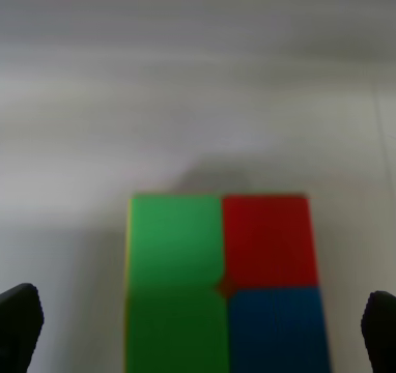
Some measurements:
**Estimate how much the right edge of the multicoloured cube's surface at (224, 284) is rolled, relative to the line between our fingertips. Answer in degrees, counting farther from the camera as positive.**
6

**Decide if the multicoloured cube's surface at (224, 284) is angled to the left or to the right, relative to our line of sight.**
Right

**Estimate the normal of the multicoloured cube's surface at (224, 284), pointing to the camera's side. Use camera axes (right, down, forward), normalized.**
x=0.09, y=-0.32, z=-0.94

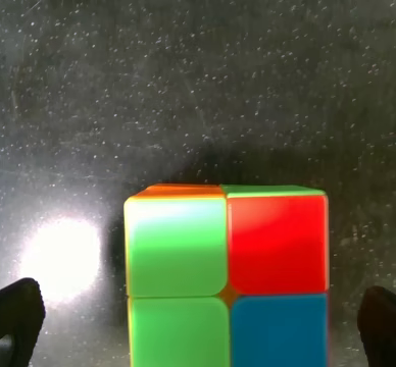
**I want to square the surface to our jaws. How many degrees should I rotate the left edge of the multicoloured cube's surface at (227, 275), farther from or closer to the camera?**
Turn it farther from the camera by 2°

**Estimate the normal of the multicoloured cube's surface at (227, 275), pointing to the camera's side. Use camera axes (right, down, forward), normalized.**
x=0.01, y=0.04, z=-1.00

